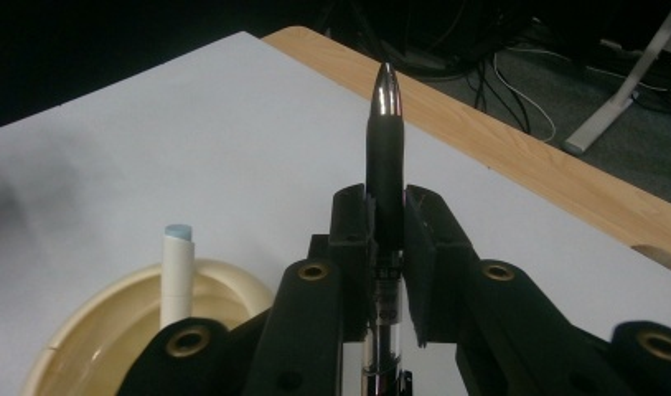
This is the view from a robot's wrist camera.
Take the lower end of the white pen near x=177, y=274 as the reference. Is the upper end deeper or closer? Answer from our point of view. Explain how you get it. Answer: Ends: upper x=178, y=225; lower x=175, y=326
Axis, lower to upper (right, down, forward): [0.11, -0.98, -0.19]
Result: closer
